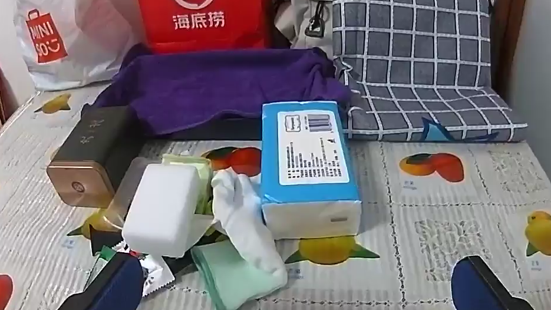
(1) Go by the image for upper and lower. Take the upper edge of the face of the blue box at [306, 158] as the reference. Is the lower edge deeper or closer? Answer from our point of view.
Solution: Closer.
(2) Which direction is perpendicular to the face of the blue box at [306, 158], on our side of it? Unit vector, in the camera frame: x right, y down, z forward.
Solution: (-0.04, -0.74, -0.67)
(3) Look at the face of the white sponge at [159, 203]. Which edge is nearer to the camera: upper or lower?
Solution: Lower.
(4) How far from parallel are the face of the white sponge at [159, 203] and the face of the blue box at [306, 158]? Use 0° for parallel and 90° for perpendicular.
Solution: 5°.
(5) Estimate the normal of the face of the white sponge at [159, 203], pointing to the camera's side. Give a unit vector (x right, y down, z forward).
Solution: (-0.03, -0.68, -0.73)
